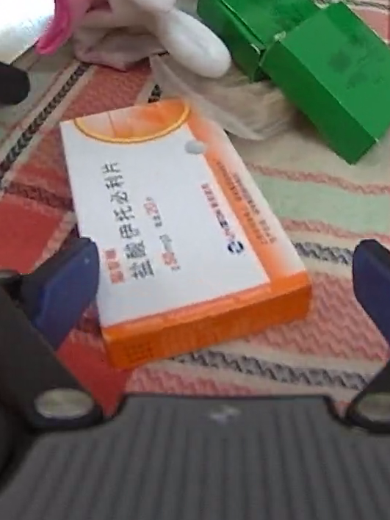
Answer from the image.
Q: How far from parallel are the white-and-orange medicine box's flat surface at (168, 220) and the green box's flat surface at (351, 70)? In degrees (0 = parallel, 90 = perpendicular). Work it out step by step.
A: Normal (right, down, forward): (-0.06, -0.65, -0.76)
Other normal: (0.29, -0.36, -0.89)
Result: 27 deg.
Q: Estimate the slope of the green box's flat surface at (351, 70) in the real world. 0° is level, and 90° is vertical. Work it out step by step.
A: Normal (right, down, forward): (0.29, -0.36, -0.89)
Up: (-0.06, -0.61, -0.79)
Result: 26 deg.
